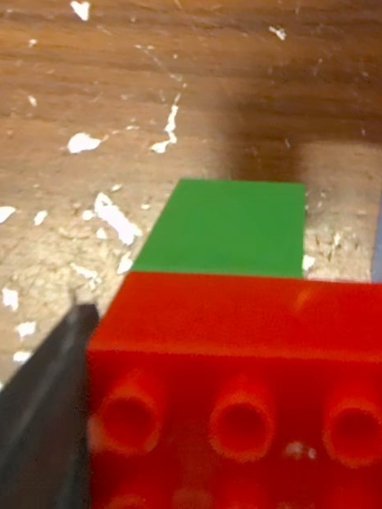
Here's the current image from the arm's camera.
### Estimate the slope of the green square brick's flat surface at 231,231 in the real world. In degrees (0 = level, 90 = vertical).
87 degrees

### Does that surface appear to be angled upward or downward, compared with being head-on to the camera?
upward

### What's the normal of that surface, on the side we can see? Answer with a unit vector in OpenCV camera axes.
(-0.01, -0.87, -0.49)

